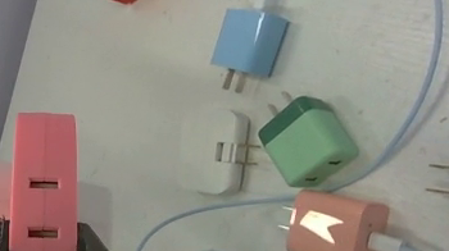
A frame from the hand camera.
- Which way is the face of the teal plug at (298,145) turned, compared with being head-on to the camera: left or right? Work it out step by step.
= Normal (right, down, forward): (-0.64, -0.12, -0.76)
Result: left
